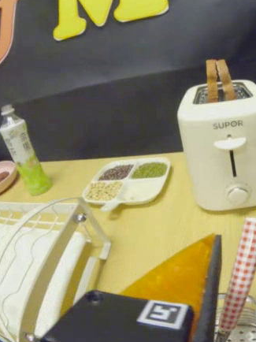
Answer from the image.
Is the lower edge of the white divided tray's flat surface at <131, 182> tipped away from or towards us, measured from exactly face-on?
Towards.
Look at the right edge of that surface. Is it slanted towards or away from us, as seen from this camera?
Towards.
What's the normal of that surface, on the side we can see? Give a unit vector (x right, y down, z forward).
x=-0.26, y=-0.86, z=-0.44
